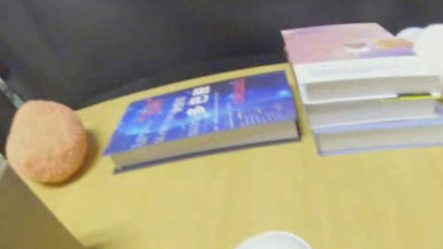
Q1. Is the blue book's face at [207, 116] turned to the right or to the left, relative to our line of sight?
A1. left

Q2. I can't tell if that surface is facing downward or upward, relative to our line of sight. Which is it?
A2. up

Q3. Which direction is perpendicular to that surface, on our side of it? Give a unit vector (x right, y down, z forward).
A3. x=-0.29, y=-0.83, z=-0.48

